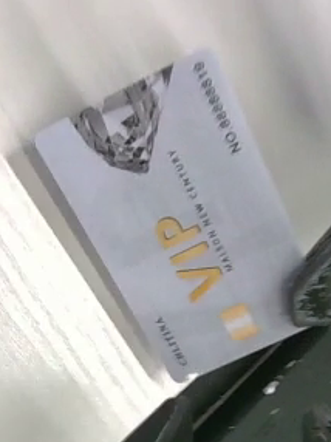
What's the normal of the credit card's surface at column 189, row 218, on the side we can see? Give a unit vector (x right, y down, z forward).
(-0.11, 0.24, -0.97)
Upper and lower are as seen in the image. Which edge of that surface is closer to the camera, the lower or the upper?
Upper.
